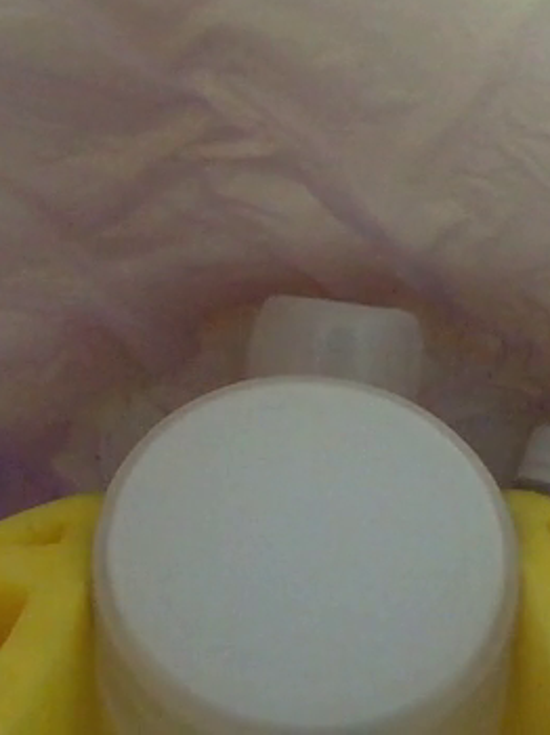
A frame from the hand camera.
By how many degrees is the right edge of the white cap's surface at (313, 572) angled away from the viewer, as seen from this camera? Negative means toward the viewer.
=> 4
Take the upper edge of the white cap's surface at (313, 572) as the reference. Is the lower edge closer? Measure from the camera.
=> yep
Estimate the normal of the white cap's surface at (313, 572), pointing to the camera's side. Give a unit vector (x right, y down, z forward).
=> [0.03, -0.68, -0.73]
